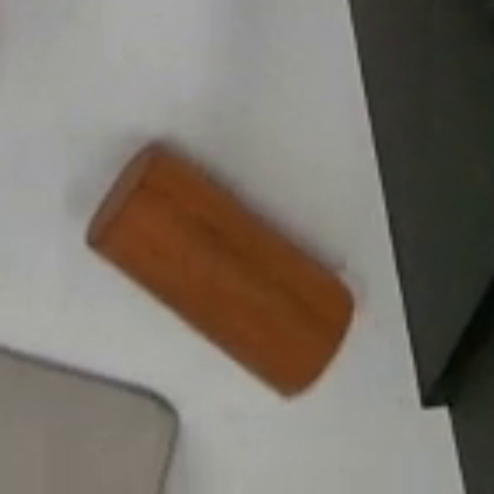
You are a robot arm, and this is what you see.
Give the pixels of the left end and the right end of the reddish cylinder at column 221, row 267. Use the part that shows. column 116, row 181 and column 332, row 357
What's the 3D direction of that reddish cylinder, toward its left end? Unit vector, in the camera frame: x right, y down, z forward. (-0.77, -0.58, -0.26)
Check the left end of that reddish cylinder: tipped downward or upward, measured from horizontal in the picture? Up
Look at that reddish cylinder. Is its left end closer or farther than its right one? Closer
